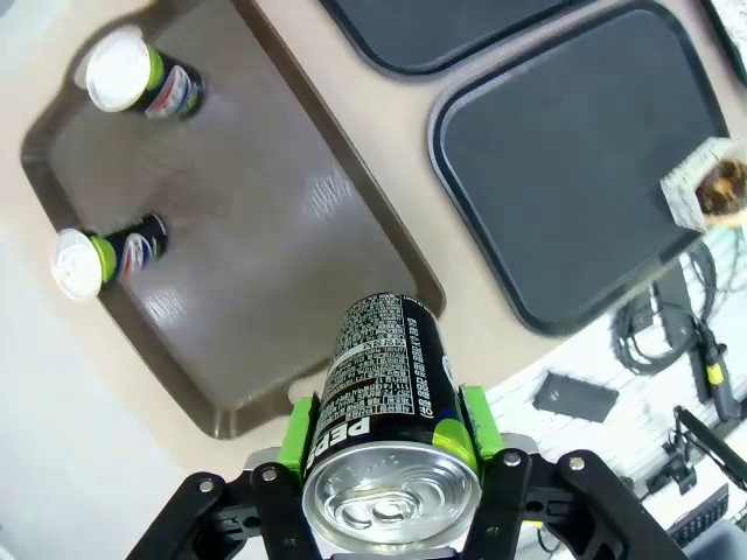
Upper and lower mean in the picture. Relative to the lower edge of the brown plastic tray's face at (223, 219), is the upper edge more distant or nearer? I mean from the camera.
Nearer
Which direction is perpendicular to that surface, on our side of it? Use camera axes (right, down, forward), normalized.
(0.04, 0.27, -0.96)
